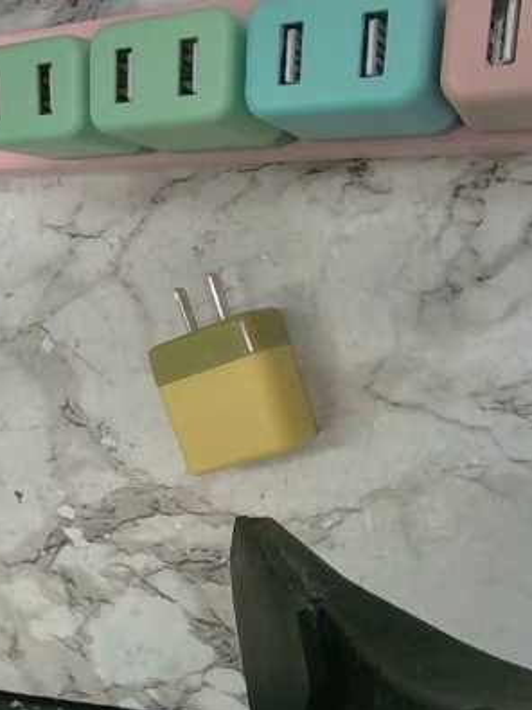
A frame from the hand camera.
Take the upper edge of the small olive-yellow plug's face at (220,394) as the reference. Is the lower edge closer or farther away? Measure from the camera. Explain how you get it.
Normal (right, down, forward): [-0.37, 0.12, -0.92]
Result: Farther away

